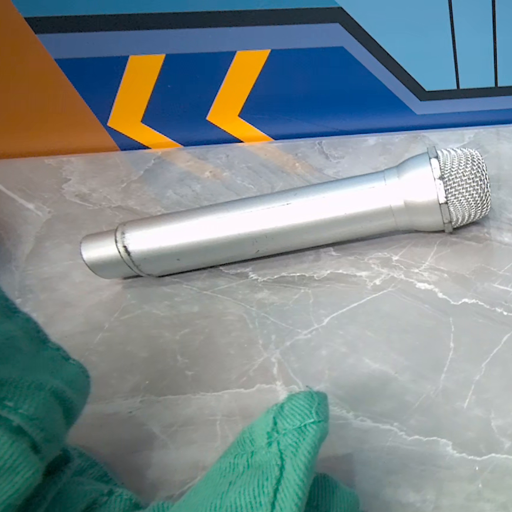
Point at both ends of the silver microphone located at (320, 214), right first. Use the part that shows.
(488, 178) and (85, 264)
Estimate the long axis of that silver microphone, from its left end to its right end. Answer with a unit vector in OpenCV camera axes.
(0.87, -0.26, -0.41)
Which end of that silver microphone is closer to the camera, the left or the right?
right
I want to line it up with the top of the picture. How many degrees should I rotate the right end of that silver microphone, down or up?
turn it 12° down
